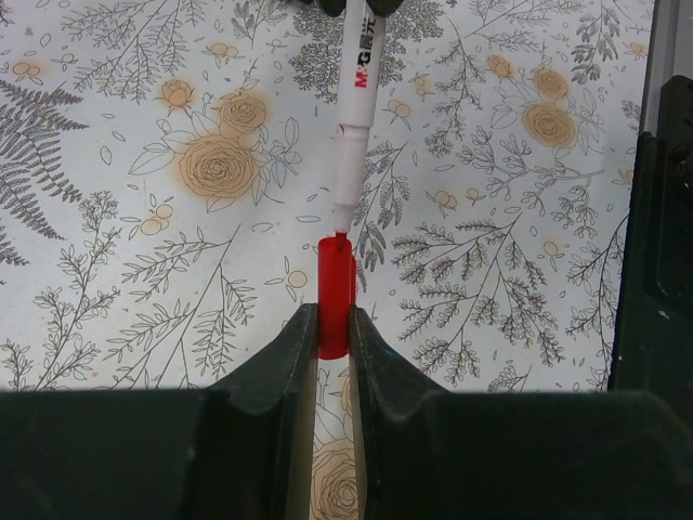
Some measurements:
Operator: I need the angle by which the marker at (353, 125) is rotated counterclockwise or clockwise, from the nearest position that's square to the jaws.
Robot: 5 degrees clockwise.
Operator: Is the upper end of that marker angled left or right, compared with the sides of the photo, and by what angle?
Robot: 6 degrees right.
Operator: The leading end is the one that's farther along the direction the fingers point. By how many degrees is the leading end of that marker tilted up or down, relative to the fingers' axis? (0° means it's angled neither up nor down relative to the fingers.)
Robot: 65 degrees up.
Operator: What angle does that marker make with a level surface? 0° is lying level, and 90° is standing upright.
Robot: 49 degrees.
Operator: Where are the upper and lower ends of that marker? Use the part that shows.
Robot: (366, 0) and (343, 233)
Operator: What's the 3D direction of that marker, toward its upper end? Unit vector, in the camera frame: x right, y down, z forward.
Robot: (0.10, -0.90, -0.42)
